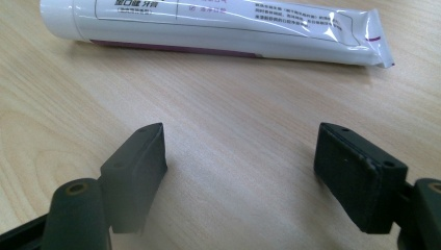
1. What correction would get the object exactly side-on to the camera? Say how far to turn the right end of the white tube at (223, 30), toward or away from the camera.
Turn it away from the camera by 1 degree
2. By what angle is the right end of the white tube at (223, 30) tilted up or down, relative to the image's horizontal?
Down by 3 degrees
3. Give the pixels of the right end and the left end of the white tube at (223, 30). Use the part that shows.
(402, 39) and (42, 22)
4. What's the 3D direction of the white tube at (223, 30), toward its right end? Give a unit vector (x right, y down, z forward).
[1.00, 0.05, 0.00]
